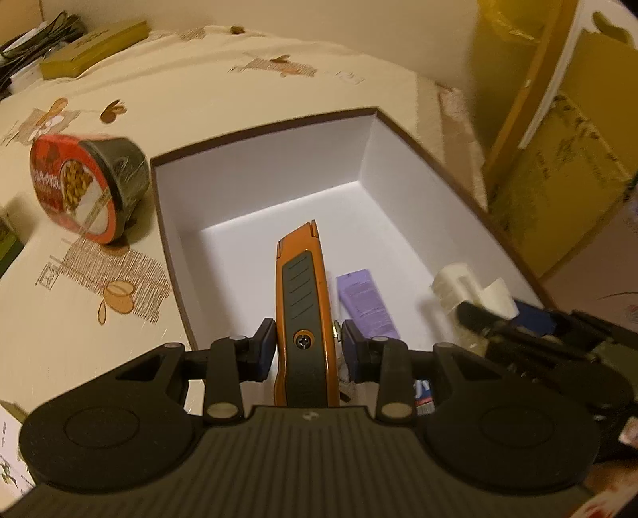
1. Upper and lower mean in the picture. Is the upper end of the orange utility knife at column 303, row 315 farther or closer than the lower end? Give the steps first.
Ends: upper column 298, row 220; lower column 308, row 408
Axis, lower to upper (right, down, forward): x=-0.08, y=-0.82, z=0.56
Result: Farther
